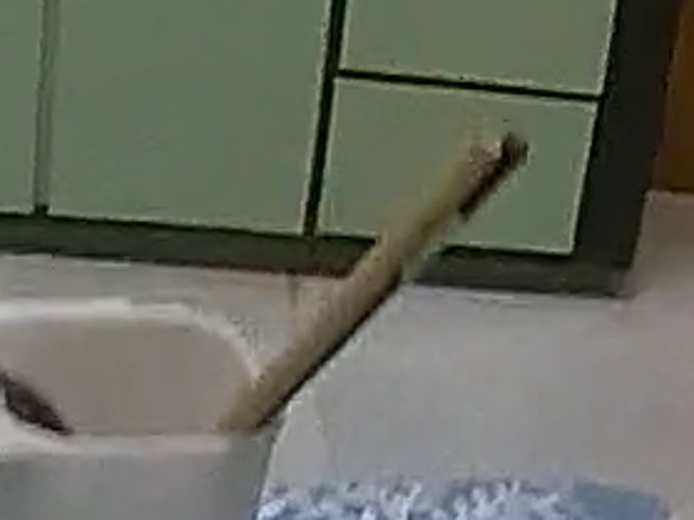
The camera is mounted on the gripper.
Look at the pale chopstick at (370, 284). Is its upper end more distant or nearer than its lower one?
Nearer

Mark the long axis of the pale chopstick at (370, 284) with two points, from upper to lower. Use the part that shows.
(512, 132) and (226, 435)

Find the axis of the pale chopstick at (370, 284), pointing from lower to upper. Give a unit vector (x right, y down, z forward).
[0.61, -0.65, -0.45]

